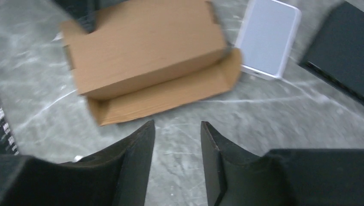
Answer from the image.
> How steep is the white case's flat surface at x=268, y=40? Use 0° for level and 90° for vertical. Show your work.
Normal (right, down, forward): [0.01, -0.03, -1.00]
Up: [0.01, -0.03, -1.00]
Result: 0 degrees.
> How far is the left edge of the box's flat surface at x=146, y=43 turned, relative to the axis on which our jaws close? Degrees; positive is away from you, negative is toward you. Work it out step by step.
Normal (right, down, forward): [0.00, -0.05, -1.00]
Line between the fingertips: [1.00, 0.00, -0.02]
Result: -2
